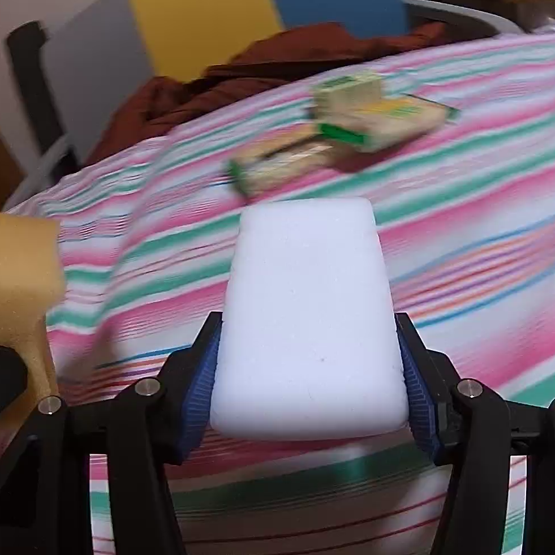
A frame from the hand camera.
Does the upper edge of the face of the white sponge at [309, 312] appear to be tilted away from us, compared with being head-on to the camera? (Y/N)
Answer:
Y
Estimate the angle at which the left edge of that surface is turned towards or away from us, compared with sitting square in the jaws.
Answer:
5° away from us
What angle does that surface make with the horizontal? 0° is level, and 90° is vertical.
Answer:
11°
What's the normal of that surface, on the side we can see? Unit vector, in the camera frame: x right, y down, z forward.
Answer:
x=-0.13, y=-0.66, z=-0.74
